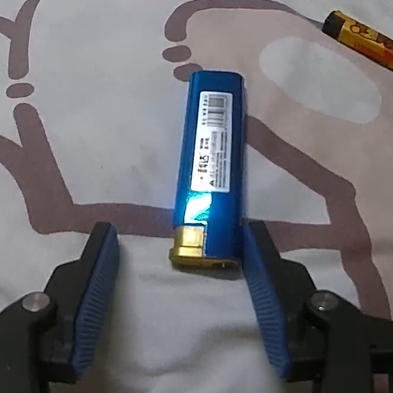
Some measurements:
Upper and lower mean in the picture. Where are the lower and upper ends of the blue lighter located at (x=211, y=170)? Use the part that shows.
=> (x=202, y=268) and (x=217, y=71)
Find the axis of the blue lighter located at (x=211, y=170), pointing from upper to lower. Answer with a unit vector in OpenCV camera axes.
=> (-0.09, 0.89, -0.44)
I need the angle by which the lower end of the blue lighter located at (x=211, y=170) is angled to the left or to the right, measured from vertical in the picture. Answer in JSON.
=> {"direction": "left", "degrees": 4}
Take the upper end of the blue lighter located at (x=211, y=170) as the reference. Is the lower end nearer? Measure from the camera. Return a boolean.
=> true
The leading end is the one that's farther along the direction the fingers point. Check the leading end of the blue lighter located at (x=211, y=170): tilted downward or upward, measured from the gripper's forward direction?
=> up
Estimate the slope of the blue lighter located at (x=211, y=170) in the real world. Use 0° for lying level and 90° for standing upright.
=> 1°
